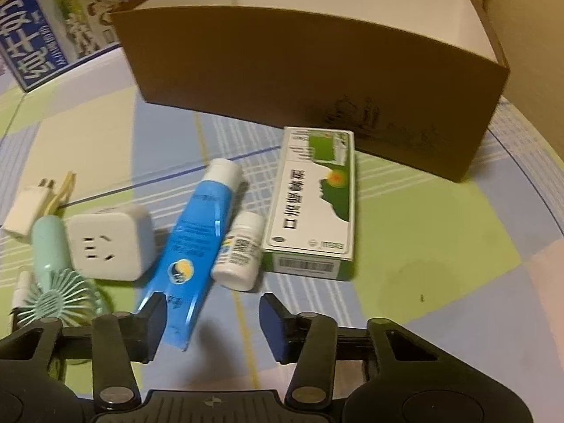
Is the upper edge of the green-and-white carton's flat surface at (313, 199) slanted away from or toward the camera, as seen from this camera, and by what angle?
38 degrees away from the camera
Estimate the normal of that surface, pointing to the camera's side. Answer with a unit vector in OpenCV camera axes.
[-0.04, -0.59, -0.81]
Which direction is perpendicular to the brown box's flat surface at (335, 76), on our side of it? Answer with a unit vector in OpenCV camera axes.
[-0.39, 0.77, -0.50]
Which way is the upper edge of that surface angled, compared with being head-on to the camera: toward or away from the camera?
toward the camera
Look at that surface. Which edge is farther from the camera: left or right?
the left edge
